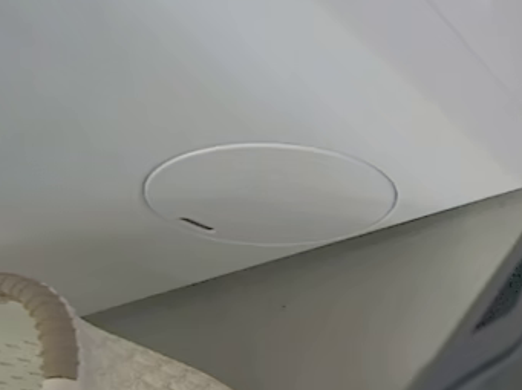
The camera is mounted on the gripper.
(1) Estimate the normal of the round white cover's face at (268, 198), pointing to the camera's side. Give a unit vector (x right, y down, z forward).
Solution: (-0.06, 0.90, -0.44)
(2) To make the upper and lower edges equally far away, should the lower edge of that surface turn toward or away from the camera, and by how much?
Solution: turn it 64 degrees toward the camera
